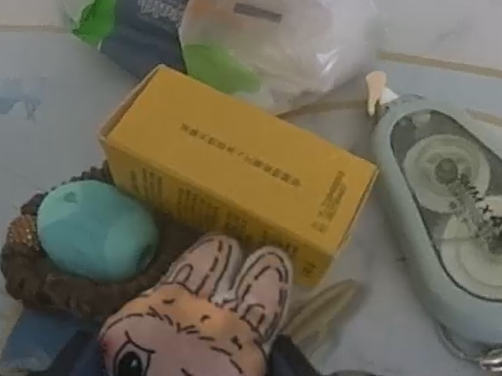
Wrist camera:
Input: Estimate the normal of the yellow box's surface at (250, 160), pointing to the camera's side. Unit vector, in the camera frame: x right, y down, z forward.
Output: (0.06, -0.40, -0.91)
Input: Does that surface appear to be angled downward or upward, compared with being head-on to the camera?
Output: upward
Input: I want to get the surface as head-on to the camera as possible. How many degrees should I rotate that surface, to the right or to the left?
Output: turn it 4 degrees to the left
